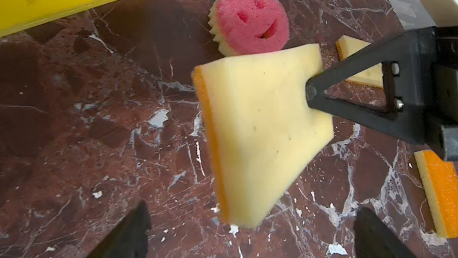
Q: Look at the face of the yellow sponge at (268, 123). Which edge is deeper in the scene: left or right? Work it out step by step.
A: Normal (right, down, forward): x=0.79, y=-0.05, z=-0.62
Result: The right edge
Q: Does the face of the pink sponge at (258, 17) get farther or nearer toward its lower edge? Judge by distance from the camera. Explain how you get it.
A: Normal (right, down, forward): x=0.42, y=-0.23, z=-0.88
Result: Nearer
